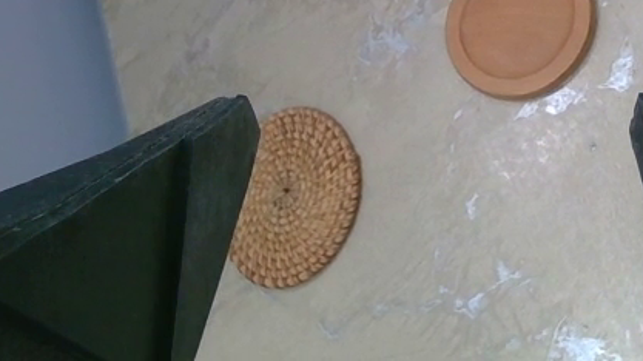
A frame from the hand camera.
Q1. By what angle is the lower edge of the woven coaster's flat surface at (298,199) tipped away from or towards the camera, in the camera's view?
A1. 8° towards

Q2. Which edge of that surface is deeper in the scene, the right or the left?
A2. Left

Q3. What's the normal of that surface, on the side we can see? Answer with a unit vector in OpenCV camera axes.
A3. (-0.62, -0.13, -0.77)

